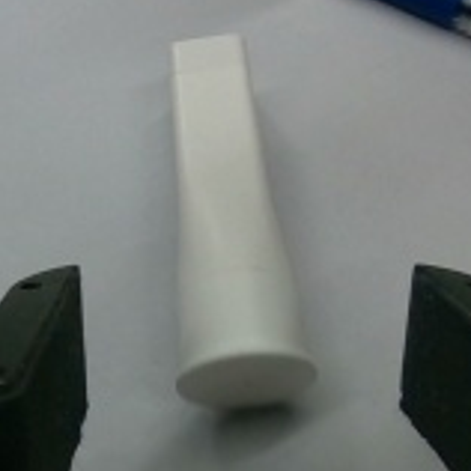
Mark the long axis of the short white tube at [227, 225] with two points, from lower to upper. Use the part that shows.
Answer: [247, 407] and [205, 37]
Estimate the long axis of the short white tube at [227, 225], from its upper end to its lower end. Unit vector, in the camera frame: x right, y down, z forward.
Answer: [0.10, 0.79, -0.61]
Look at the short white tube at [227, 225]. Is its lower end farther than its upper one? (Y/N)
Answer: N
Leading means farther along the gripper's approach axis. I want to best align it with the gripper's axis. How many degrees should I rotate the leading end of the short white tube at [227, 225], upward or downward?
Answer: turn it 37 degrees down
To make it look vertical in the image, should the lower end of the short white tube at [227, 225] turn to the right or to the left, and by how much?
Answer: turn it 6 degrees left
